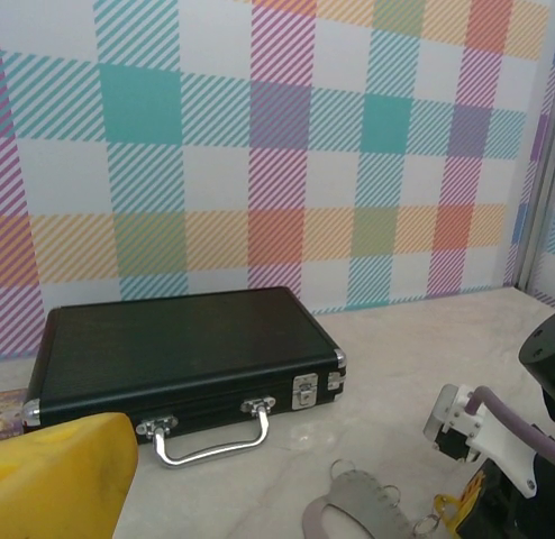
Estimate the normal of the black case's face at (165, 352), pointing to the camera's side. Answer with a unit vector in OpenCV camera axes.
(0.04, -0.93, -0.37)
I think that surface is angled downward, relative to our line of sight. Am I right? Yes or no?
no
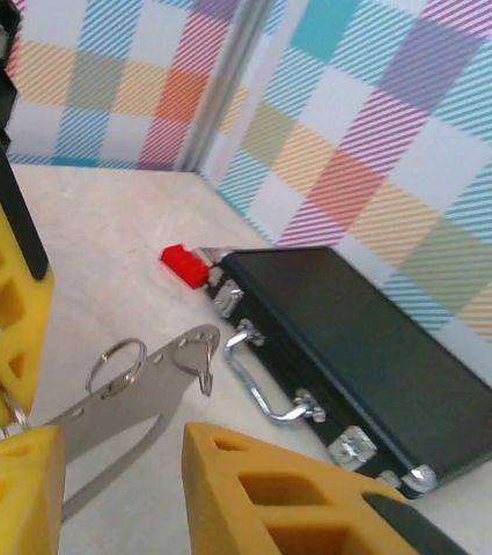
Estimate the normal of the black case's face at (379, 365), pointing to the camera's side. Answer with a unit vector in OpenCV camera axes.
(0.42, -0.76, -0.50)
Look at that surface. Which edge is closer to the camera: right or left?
the left edge
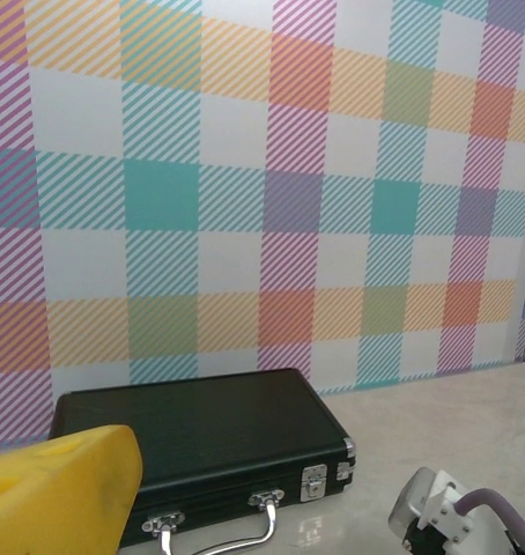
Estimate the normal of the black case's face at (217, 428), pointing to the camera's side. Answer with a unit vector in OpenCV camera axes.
(0.05, -0.96, -0.26)
